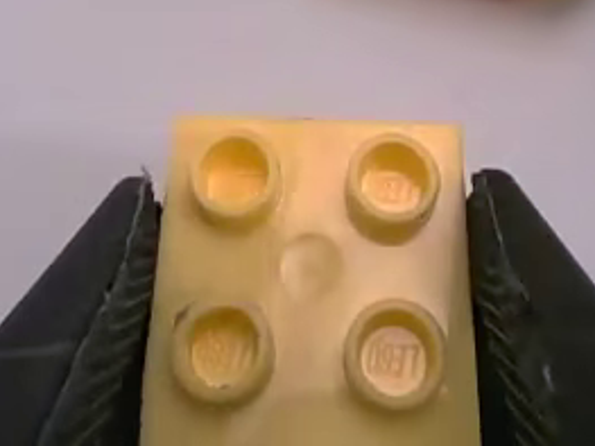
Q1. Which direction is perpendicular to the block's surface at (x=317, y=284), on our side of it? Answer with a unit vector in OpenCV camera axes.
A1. (-0.03, -0.25, -0.97)

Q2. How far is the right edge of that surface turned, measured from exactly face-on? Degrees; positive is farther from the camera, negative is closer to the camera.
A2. 0

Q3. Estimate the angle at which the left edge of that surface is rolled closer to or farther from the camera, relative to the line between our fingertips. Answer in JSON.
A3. {"direction": "farther", "degrees": 2}

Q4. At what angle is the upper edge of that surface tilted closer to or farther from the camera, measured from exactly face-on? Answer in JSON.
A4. {"direction": "farther", "degrees": 11}

